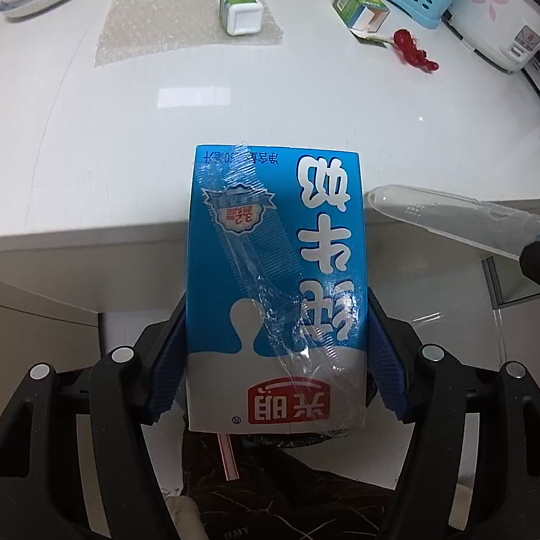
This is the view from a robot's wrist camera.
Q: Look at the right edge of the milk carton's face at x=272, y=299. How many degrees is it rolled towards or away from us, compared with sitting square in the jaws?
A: Away from us by 4 degrees.
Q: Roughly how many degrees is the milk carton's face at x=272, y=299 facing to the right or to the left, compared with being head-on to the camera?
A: To the right by 4 degrees.
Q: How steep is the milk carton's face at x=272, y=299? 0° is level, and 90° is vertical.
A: 11 degrees.
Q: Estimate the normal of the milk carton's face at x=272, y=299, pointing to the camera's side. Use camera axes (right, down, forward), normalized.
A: x=0.06, y=-0.07, z=-1.00
